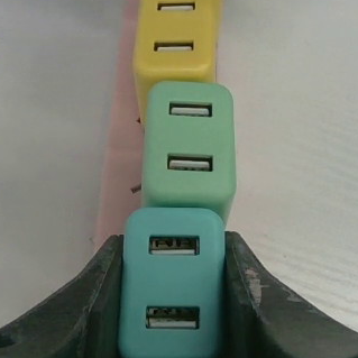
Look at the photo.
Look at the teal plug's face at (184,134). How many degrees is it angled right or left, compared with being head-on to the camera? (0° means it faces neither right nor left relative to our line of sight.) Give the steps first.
Normal (right, down, forward): (0.02, -0.46, -0.89)
Result: 2 degrees right
